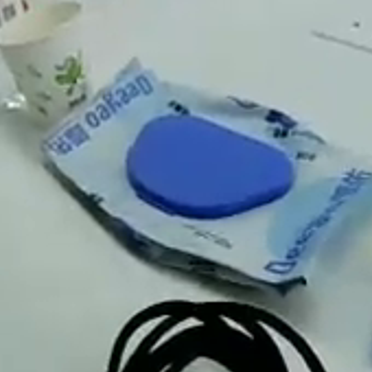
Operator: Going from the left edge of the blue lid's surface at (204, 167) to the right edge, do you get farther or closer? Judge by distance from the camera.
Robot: closer
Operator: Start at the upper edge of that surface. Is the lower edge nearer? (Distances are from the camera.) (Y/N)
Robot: Y
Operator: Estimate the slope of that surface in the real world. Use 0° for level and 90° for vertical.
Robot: 2°
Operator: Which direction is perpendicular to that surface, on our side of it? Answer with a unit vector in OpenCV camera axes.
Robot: [-0.14, -0.74, -0.66]
